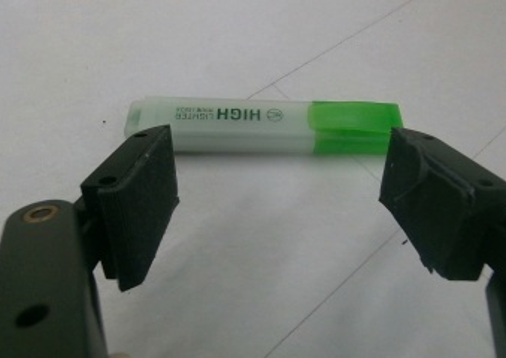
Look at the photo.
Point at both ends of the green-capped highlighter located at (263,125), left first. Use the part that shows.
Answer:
(125,120) and (401,131)
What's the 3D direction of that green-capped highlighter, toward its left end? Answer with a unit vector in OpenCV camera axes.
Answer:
(-1.00, -0.04, 0.02)
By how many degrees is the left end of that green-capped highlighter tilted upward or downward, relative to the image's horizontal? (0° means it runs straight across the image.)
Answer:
up by 2 degrees
